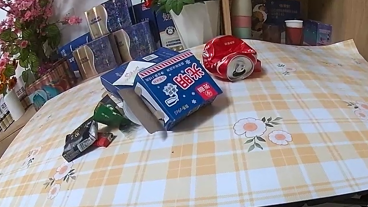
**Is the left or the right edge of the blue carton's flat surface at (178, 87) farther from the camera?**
Right

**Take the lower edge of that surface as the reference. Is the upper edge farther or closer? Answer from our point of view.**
Farther

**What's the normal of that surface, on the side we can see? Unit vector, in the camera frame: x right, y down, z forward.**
(0.27, -0.47, -0.84)

